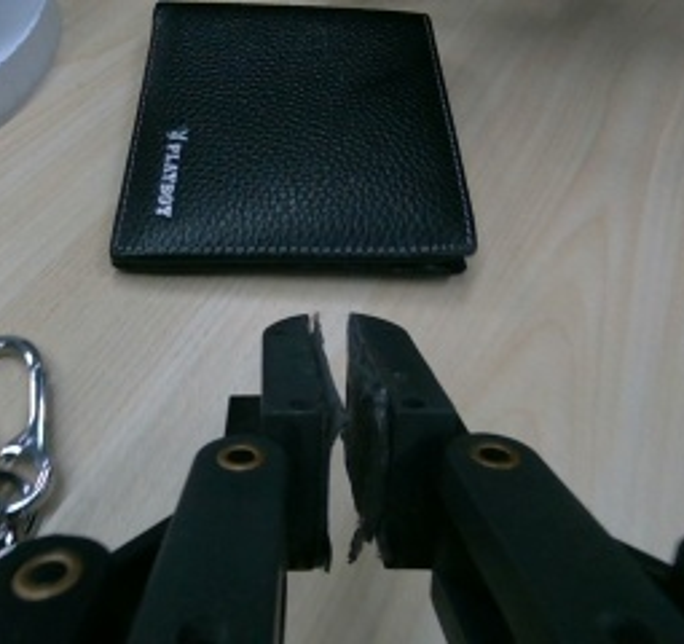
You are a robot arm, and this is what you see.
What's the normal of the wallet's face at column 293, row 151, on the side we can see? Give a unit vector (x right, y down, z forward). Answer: [0.09, -0.51, -0.85]
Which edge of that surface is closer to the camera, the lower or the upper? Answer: the lower edge
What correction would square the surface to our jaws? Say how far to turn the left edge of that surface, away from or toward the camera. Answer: 0 degrees
